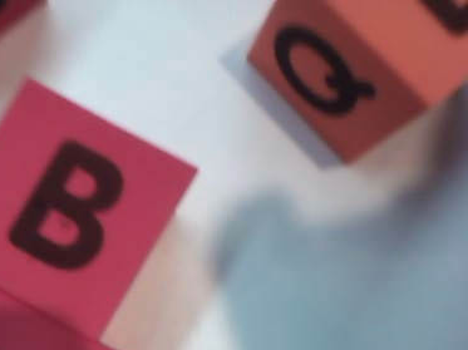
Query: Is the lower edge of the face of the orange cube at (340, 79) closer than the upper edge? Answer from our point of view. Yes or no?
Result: no
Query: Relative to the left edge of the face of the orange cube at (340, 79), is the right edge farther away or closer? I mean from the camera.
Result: closer
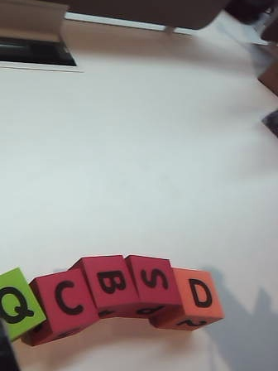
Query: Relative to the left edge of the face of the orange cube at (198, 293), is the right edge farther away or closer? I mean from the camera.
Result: farther away
